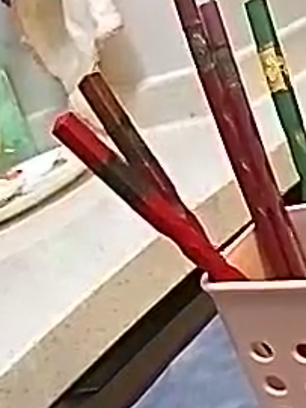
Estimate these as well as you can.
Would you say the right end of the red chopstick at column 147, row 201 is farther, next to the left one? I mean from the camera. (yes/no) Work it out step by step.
Ends: right column 240, row 284; left column 57, row 117
Axis, left to right (right, down, forward): [0.71, 0.63, 0.32]
Result: yes
